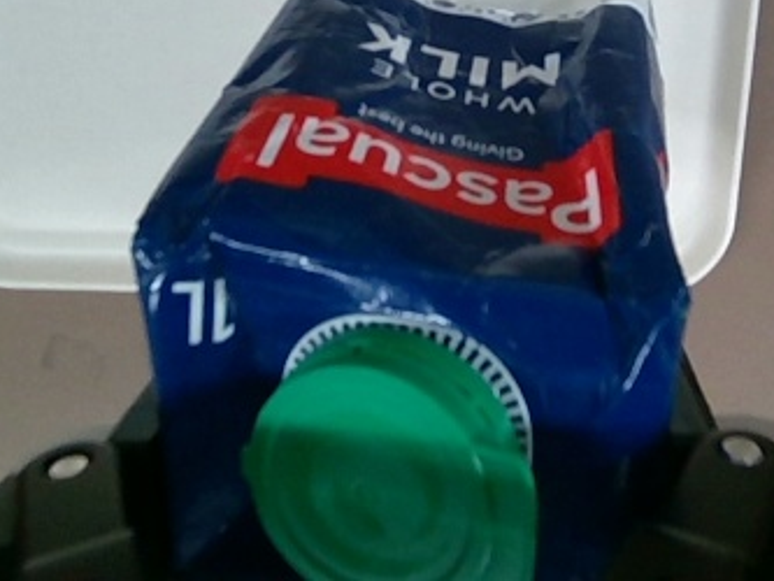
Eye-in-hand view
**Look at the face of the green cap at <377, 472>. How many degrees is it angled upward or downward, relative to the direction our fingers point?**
4 deg down

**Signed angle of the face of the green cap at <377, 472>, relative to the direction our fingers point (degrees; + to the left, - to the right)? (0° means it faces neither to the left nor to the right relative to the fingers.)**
7

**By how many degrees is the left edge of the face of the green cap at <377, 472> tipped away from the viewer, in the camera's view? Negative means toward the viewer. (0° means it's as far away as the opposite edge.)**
15

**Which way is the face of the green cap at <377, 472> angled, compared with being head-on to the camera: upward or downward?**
down

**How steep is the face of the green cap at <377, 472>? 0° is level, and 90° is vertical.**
11 deg

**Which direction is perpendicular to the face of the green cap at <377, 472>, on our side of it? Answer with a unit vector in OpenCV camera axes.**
(-0.21, 0.45, -0.87)

